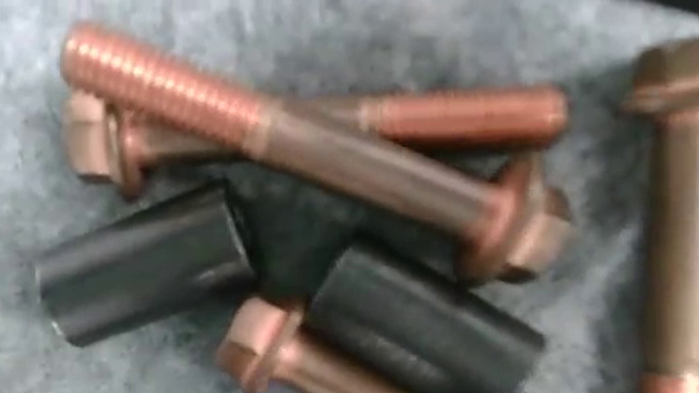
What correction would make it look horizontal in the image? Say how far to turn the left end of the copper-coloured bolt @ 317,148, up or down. turn it down by 22°
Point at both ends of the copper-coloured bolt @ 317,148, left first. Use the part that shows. 64,46 and 563,245
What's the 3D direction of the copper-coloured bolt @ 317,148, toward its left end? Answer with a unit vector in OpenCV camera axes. (-0.93, -0.37, -0.04)
